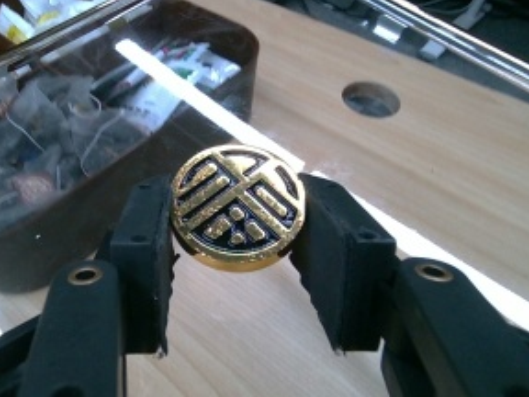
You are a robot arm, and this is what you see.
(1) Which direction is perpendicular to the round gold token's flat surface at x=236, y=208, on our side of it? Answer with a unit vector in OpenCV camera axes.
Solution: [0.01, -0.43, -0.90]
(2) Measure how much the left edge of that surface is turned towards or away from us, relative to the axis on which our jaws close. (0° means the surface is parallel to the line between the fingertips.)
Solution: Away from us by 8 degrees.
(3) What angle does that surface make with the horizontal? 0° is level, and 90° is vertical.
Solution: 13 degrees.
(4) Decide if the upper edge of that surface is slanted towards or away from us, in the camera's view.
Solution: Away from us.
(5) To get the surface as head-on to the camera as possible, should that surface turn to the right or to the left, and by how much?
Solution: Turn it to the right by 4 degrees.
